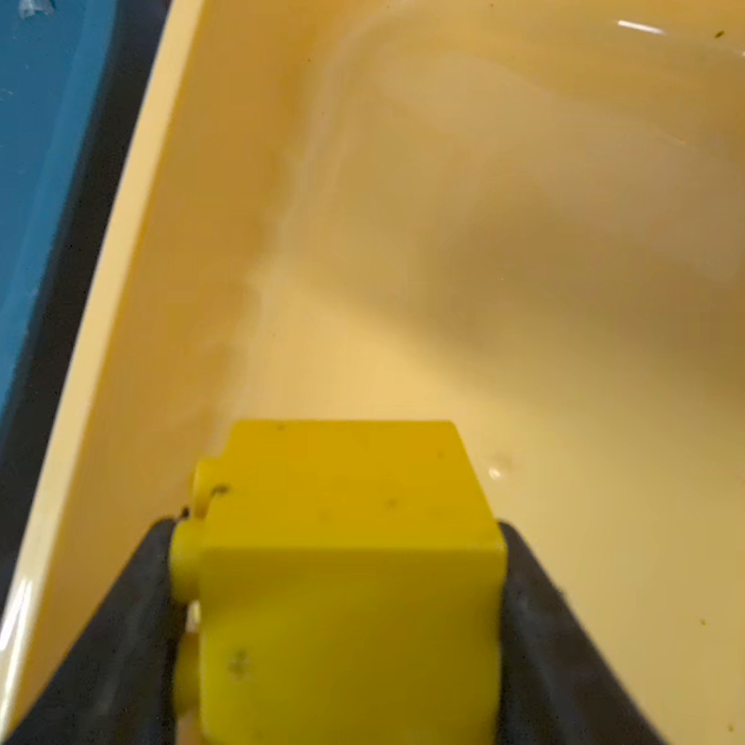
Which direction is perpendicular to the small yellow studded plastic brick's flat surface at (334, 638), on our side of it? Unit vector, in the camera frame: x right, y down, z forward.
(0.07, 0.31, -0.95)

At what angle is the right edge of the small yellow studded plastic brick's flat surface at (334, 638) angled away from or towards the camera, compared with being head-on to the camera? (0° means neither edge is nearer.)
Away from the camera by 1°.

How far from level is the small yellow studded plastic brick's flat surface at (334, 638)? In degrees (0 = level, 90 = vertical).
13°.

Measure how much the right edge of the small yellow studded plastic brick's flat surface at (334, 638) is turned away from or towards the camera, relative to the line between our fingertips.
Towards the camera by 1°.

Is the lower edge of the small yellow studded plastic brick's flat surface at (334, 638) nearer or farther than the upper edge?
Farther.

